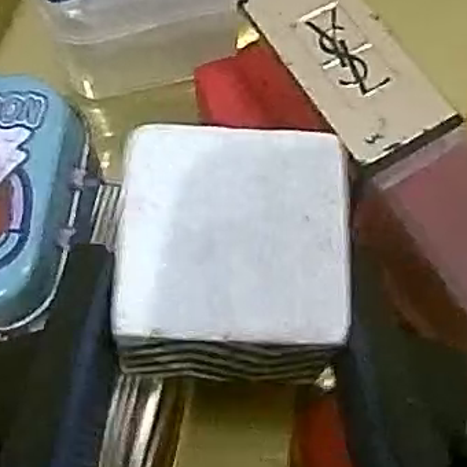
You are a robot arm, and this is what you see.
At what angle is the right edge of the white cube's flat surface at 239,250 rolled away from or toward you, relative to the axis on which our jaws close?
0 degrees
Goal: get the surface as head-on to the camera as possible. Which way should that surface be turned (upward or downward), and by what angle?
turn it 19 degrees down
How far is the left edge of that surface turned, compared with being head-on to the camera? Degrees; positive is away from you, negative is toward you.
-2
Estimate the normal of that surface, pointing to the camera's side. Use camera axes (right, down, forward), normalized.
[0.03, -0.34, -0.94]
